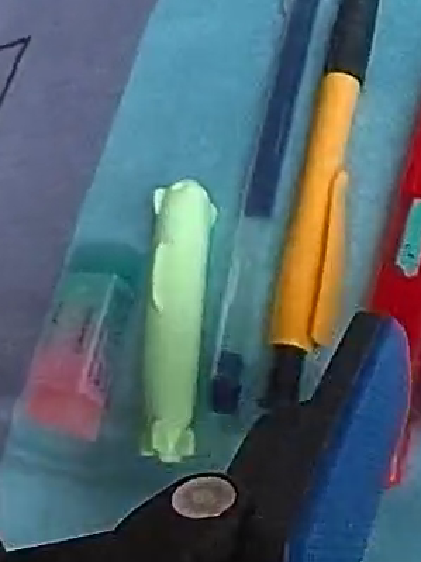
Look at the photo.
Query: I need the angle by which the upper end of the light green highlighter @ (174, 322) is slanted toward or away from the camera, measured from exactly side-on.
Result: 19 degrees away.
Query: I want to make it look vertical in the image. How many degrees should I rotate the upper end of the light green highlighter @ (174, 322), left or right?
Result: Turn it 4 degrees left.
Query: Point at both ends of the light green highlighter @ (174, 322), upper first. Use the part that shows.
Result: (187, 179) and (168, 466)
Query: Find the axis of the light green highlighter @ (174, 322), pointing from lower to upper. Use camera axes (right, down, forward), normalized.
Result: x=0.08, y=-0.93, z=0.37
